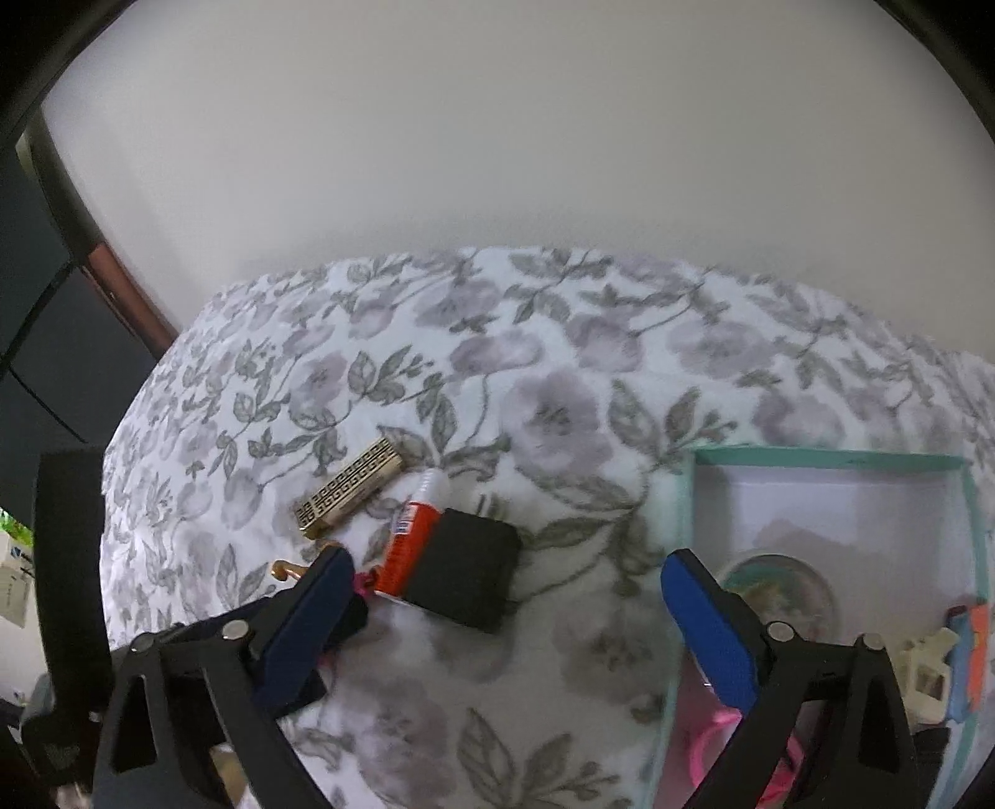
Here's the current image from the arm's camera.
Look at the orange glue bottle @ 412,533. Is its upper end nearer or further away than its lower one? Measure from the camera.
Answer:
Further away.
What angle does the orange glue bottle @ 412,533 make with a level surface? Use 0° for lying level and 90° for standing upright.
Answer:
7 deg.
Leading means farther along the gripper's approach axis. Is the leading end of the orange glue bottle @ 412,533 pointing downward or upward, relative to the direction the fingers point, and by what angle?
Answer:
Upward by 40 deg.
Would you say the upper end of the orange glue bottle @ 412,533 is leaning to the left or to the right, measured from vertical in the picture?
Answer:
To the right.
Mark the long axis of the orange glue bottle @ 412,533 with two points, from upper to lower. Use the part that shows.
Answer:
441,470 and 384,596
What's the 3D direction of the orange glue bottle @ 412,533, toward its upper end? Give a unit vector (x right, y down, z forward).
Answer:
(0.32, -0.73, 0.61)
